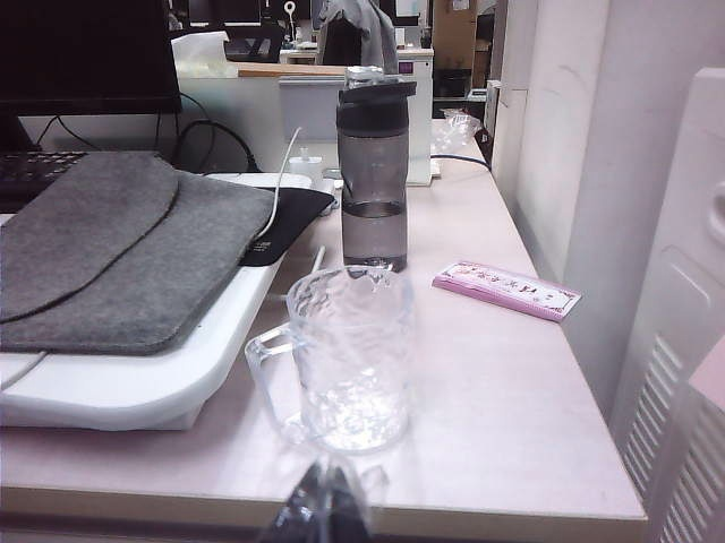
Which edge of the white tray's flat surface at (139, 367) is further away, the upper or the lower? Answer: the upper edge
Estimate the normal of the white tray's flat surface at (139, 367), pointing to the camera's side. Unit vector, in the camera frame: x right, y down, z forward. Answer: (-0.04, -0.89, -0.46)
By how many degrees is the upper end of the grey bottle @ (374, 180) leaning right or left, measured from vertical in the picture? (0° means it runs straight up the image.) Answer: 0 degrees
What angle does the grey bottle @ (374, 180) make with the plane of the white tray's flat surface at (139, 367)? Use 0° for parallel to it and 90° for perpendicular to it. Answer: 89 degrees
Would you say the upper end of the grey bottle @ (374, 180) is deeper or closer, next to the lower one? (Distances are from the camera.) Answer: closer
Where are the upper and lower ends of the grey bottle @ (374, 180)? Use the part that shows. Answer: (373, 83) and (374, 270)
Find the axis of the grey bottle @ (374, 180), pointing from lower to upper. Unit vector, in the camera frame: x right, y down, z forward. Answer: (-0.02, -0.89, -0.46)
